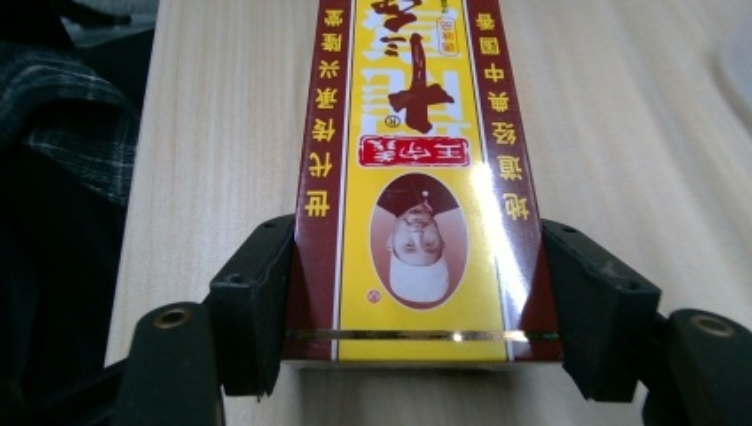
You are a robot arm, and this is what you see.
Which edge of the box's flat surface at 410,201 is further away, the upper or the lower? the upper edge
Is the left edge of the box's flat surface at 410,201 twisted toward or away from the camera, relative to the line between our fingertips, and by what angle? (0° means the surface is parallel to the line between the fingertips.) 0 deg
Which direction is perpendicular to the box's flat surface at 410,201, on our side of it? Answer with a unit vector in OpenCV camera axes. x=0.01, y=-0.42, z=-0.91
